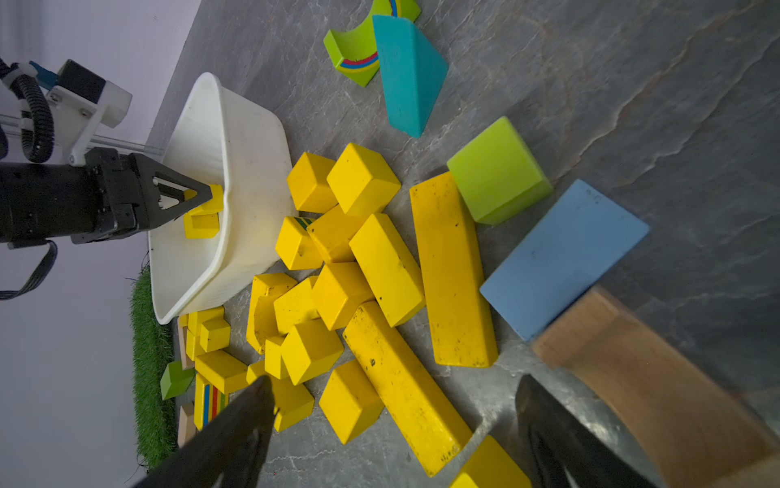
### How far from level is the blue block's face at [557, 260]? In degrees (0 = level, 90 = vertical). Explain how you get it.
Normal (right, down, forward): x=-0.63, y=0.00, z=-0.78
Up: x=-0.63, y=-0.01, z=-0.78
Result: 0 degrees

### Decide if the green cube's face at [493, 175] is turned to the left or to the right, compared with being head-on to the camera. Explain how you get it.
Normal (right, down, forward): x=-0.63, y=0.01, z=-0.78
Result: to the left

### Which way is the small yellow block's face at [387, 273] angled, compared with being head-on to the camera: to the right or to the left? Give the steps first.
Normal (right, down, forward): x=-0.62, y=-0.02, z=-0.78
Result: to the left

